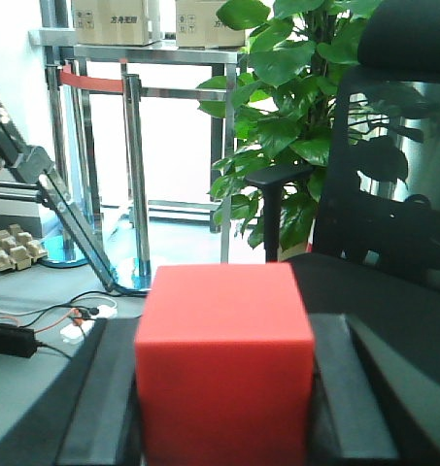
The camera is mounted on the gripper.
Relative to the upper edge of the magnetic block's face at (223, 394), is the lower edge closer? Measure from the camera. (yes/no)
No.
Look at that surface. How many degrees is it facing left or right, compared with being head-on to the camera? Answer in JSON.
{"direction": "right", "degrees": 2}
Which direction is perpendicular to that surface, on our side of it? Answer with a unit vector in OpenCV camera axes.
[0.02, 0.40, -0.92]
